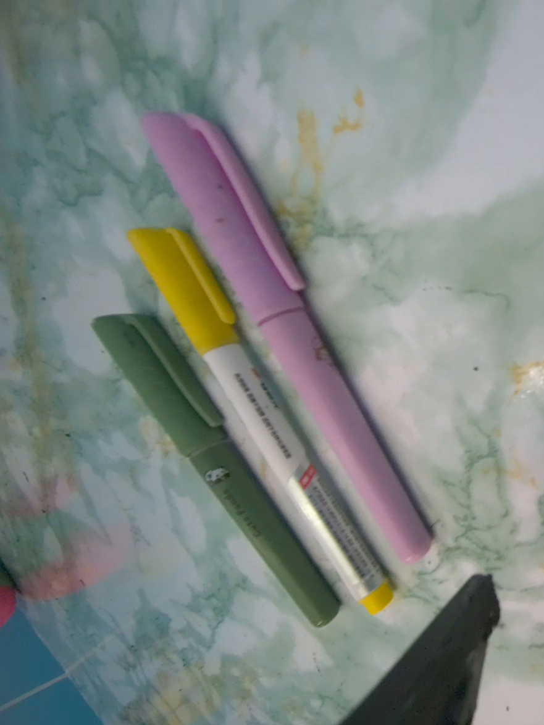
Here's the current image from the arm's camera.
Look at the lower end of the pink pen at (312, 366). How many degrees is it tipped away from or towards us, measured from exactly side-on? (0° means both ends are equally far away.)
towards by 7 deg

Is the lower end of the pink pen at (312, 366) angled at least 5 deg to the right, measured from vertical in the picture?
yep

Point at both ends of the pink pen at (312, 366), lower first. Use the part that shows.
(418, 559) and (172, 111)

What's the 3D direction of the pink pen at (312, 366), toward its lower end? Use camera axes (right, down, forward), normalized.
x=0.41, y=0.90, z=-0.14

